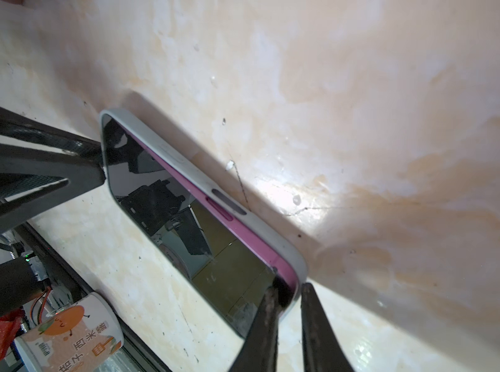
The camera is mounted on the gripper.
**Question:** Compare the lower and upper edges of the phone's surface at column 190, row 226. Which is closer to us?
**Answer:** upper

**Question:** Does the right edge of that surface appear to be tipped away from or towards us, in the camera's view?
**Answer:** towards

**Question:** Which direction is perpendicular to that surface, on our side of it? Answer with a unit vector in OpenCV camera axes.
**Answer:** [-0.55, 0.30, -0.78]

